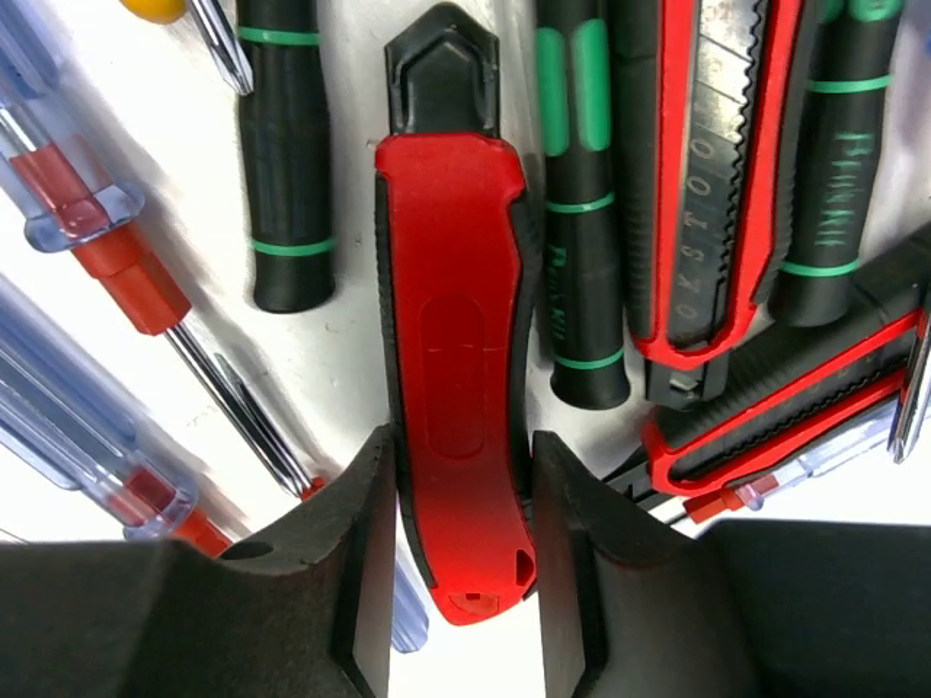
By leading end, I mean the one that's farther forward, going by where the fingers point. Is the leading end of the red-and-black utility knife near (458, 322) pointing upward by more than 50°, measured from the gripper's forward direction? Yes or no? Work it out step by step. Ends: upper (441, 3); lower (474, 623)
Axis, lower to upper (right, down, forward): [-0.04, -0.88, -0.48]
Fingers: [0.00, -0.74, 0.67]
Result: Yes
